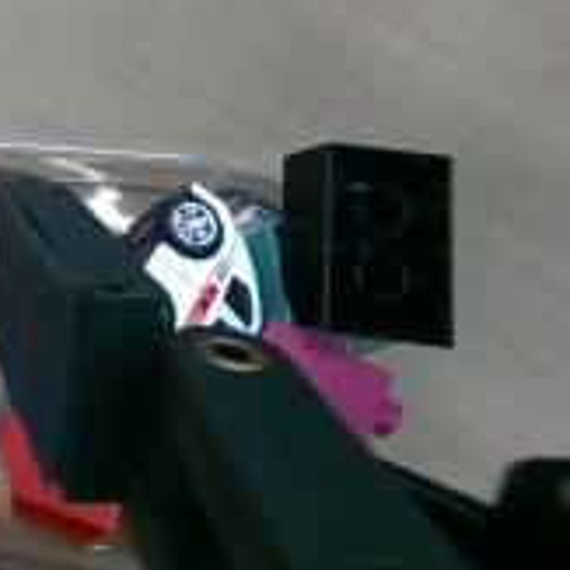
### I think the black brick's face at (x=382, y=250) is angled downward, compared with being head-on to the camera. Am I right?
no

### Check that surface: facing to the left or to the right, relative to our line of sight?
to the right

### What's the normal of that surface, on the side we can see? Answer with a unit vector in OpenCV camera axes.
x=0.48, y=-0.11, z=-0.87

